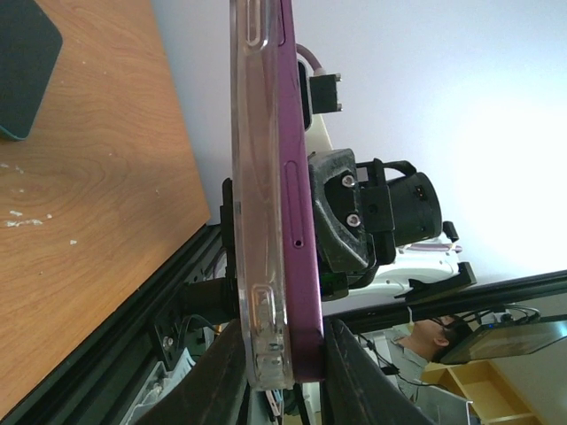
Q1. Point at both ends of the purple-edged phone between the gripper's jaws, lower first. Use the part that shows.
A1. (308, 381) and (282, 0)

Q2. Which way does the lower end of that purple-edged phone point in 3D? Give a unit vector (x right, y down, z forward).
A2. (0.06, 1.00, -0.05)

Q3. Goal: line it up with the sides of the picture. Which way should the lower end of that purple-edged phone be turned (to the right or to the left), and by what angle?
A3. Turn it to the left by 4°.

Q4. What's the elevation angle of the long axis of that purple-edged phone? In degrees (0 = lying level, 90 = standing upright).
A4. 8°.

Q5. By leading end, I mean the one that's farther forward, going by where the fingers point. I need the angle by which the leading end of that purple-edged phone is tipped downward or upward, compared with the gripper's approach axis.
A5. Upward by 62°.

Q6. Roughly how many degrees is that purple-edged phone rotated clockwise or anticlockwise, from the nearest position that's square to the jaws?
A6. Anticlockwise by 4°.

